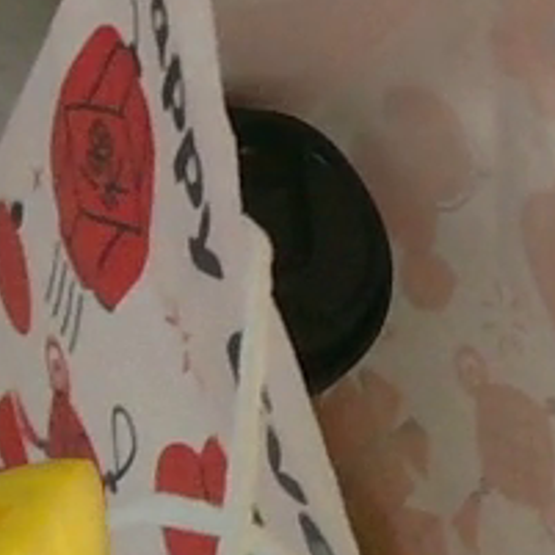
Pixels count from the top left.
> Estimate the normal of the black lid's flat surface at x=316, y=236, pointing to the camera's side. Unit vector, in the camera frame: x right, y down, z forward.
x=0.52, y=-0.30, z=-0.80
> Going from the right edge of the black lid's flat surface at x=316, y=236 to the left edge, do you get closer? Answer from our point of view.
yes
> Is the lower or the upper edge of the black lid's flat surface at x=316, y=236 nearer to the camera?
the lower edge
